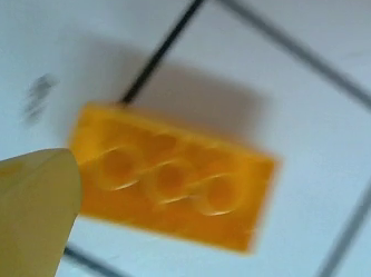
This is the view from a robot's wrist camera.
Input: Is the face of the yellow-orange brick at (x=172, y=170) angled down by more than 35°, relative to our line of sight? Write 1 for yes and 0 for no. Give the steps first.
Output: Normal (right, down, forward): (0.05, 0.19, -0.98)
Result: 0
